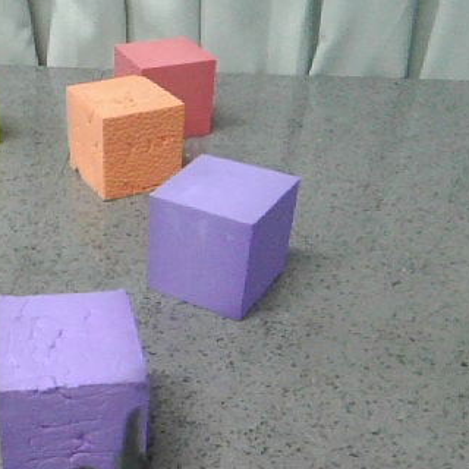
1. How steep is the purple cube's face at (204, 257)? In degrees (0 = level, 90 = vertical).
89 degrees
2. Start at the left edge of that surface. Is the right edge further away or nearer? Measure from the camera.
Nearer
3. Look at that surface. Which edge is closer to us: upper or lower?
The upper edge
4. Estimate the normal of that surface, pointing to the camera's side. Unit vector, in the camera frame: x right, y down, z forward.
x=-0.44, y=0.43, z=-0.79
